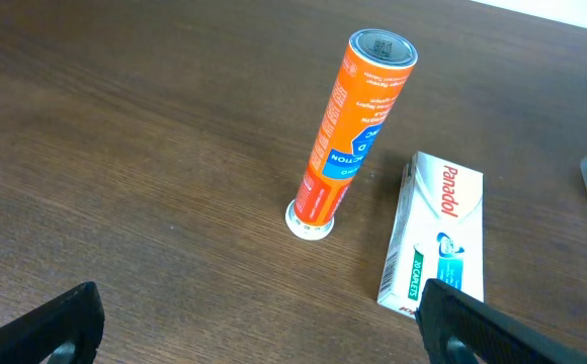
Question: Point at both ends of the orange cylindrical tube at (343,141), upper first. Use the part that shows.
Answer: (391,33) and (301,237)

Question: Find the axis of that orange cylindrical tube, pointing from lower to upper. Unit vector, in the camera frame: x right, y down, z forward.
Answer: [0.17, -0.58, -0.79]

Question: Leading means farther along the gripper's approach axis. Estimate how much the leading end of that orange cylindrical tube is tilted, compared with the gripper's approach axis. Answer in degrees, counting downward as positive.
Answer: 62

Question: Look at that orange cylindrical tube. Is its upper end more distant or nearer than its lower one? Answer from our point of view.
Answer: nearer

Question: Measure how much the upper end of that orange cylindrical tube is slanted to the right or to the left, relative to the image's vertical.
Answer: to the right by 24 degrees

